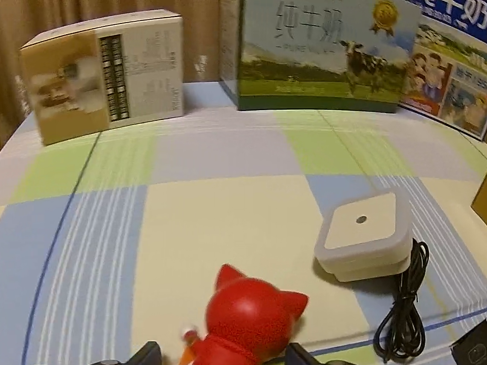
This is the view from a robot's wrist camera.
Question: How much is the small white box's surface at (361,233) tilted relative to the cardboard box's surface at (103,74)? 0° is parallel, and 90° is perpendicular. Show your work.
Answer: Normal (right, down, forward): x=-0.55, y=-0.77, z=-0.32
Other normal: x=0.36, y=0.55, z=-0.75
Result: 68°

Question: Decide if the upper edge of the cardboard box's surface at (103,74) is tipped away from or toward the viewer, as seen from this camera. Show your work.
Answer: Normal (right, down, forward): x=0.36, y=0.55, z=-0.75
Result: toward

